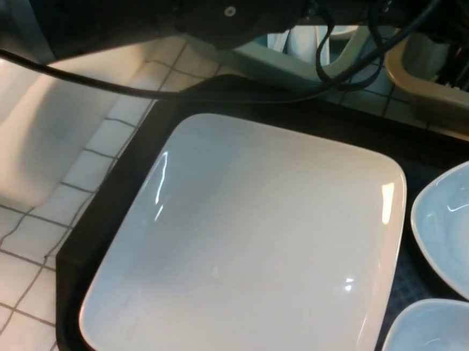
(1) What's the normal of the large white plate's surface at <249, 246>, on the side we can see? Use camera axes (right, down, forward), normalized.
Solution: [-0.21, -0.46, -0.86]
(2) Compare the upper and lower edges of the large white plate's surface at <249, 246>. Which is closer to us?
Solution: The lower edge
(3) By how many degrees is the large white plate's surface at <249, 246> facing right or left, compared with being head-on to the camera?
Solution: 12 degrees left
